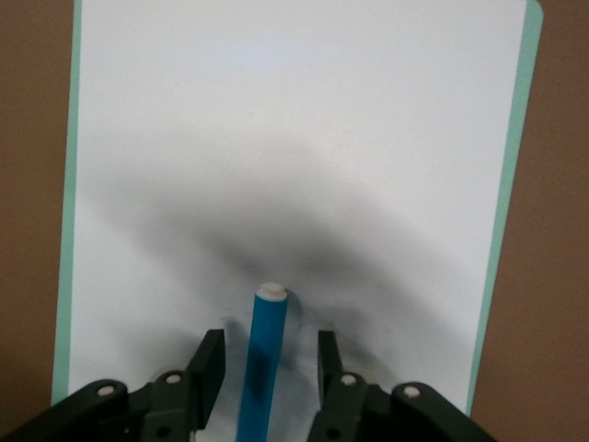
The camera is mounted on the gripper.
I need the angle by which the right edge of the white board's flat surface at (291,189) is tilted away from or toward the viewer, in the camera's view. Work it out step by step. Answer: Normal (right, down, forward): (-0.04, 0.08, -1.00)
Result: 3° toward the viewer
